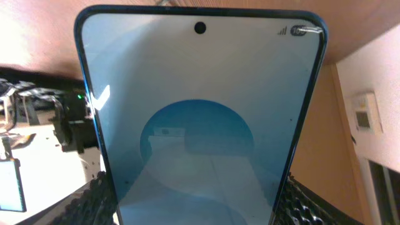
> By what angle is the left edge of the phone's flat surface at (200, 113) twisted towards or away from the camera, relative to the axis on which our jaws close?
2 degrees away
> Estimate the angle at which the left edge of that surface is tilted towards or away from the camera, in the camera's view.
3 degrees away
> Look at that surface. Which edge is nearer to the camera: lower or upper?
upper
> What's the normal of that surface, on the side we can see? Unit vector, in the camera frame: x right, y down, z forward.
x=-0.05, y=0.41, z=-0.91
